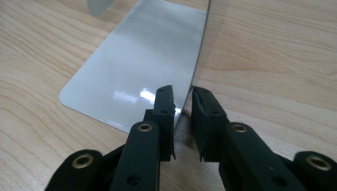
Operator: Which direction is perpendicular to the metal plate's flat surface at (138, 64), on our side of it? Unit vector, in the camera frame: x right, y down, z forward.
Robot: (0.01, -0.51, -0.86)
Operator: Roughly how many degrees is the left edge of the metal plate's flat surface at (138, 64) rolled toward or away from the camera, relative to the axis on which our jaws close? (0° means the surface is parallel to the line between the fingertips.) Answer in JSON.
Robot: {"direction": "none", "degrees": 0}
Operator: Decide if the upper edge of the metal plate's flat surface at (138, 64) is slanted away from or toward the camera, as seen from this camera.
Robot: away
